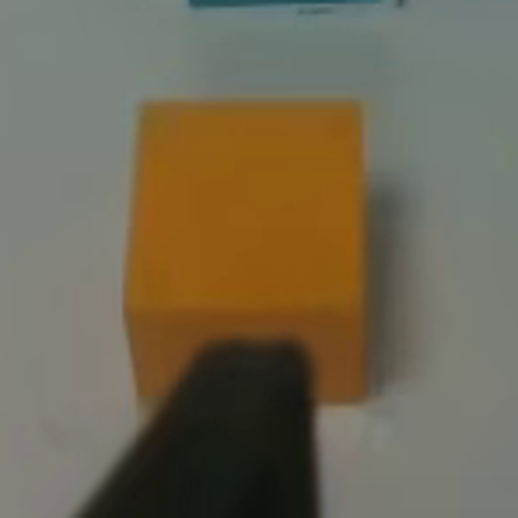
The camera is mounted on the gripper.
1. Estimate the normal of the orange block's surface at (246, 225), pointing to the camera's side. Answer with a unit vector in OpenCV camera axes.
x=-0.02, y=-0.45, z=-0.89
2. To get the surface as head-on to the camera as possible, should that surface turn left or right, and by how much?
Turn it 2 degrees right.
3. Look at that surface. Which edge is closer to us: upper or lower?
Lower.
